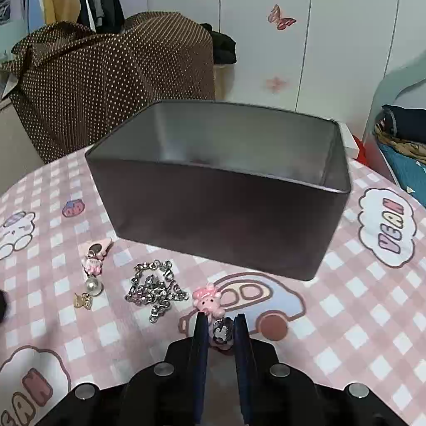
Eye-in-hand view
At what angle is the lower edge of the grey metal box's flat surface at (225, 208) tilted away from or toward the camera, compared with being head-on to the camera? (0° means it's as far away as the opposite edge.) 42° away from the camera
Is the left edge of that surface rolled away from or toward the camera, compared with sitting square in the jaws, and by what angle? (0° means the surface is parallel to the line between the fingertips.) 17° away from the camera
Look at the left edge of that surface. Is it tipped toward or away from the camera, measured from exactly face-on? away from the camera
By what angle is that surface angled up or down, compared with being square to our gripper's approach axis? 38° down
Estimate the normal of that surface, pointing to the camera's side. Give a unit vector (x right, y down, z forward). x=-0.31, y=0.65, z=-0.69
